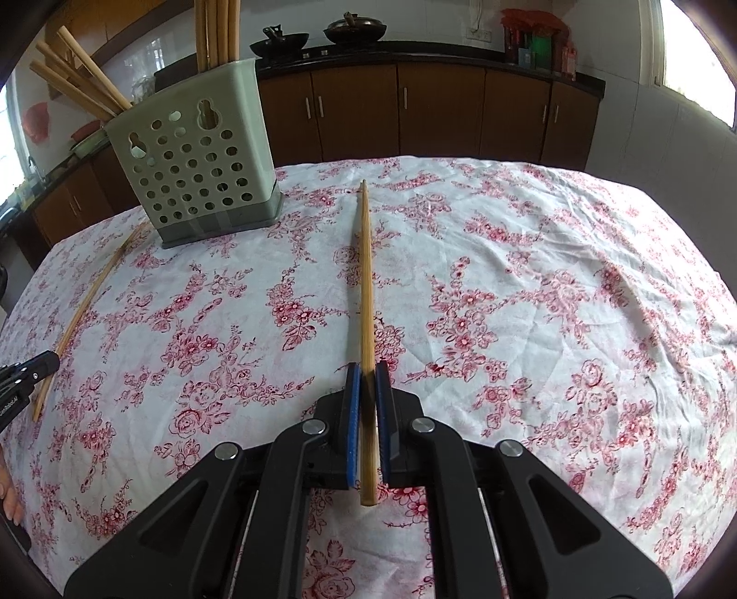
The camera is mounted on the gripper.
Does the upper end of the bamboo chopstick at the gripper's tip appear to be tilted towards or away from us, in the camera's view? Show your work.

Ends: upper (365, 179); lower (369, 505)
Axis, lower to upper (right, down, forward): (-0.01, -0.75, 0.66)
Result: Away

